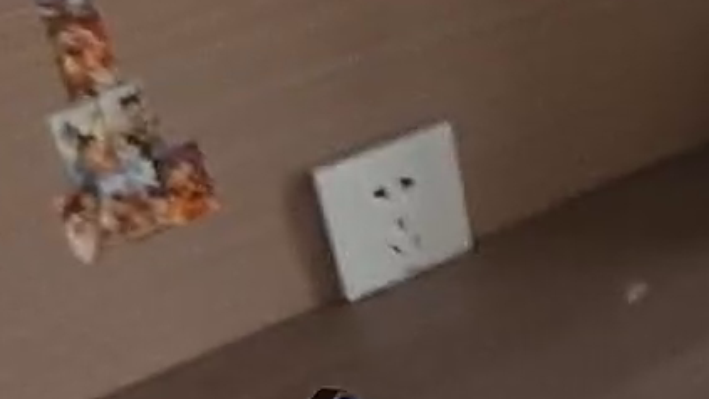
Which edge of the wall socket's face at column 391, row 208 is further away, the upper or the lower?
Lower

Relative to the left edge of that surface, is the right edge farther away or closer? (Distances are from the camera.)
Farther away

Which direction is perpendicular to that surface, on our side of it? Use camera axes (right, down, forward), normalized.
(0.38, 0.36, -0.85)

